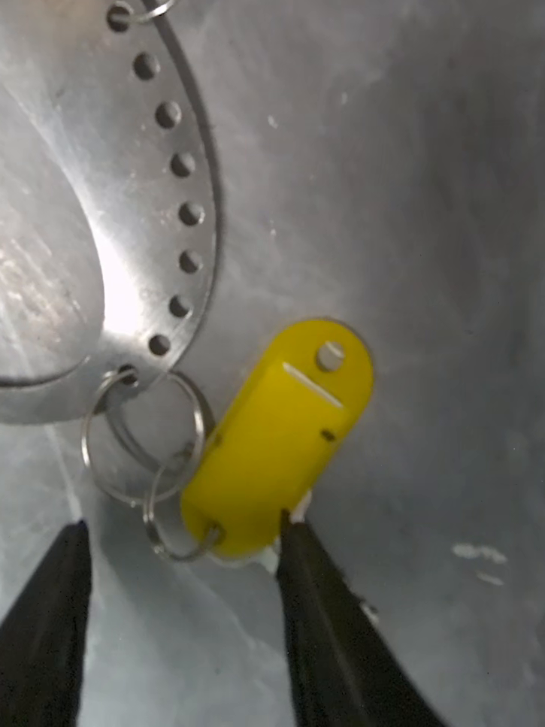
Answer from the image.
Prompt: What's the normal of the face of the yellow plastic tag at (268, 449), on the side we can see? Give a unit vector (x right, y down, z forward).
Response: (0.12, 0.33, -0.94)

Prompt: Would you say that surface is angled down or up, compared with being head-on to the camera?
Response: Down

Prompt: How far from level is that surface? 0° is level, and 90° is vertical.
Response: 4°

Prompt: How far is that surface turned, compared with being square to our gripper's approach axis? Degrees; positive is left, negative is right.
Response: 3

